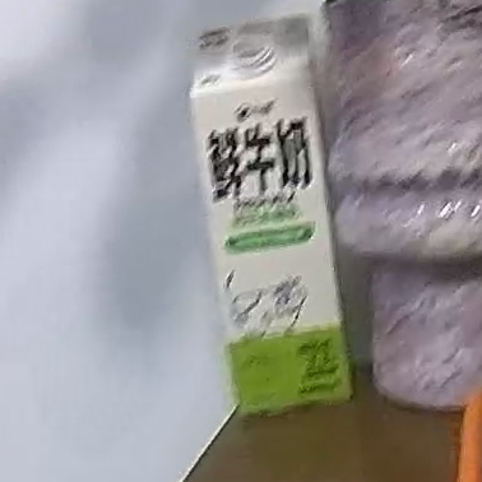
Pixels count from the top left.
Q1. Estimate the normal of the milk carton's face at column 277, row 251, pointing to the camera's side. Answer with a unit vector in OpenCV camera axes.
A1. [-0.10, 0.20, -0.97]

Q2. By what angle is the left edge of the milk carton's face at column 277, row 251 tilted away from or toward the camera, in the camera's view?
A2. away from the camera by 3 degrees

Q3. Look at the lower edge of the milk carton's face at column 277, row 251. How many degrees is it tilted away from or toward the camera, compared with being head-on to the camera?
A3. away from the camera by 12 degrees

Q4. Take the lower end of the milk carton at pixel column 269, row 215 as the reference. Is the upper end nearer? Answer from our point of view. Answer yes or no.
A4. yes

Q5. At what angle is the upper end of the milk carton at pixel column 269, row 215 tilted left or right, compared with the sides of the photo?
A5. left by 7 degrees

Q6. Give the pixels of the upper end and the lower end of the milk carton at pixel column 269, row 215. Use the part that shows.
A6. column 250, row 22 and column 298, row 407

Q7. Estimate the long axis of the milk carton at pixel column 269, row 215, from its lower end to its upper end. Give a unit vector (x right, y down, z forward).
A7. [-0.16, -0.97, -0.17]

